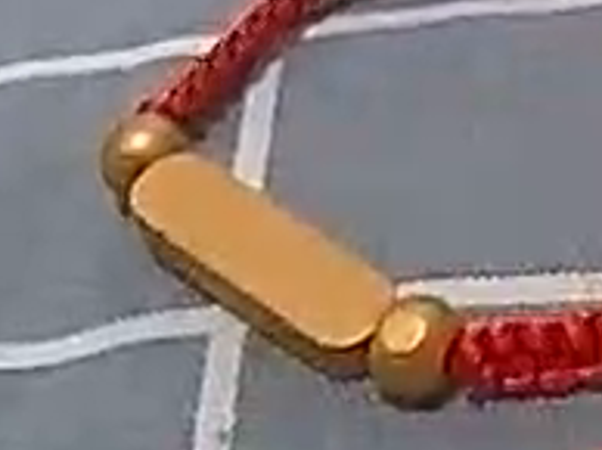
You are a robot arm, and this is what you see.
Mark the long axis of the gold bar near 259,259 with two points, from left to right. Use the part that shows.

140,173 and 379,345

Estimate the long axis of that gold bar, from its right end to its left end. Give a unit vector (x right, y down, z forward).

[-0.67, -0.47, 0.57]

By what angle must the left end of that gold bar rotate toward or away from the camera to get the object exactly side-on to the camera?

turn it toward the camera by 35°

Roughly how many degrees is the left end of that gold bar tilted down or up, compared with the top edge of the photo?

up by 36°

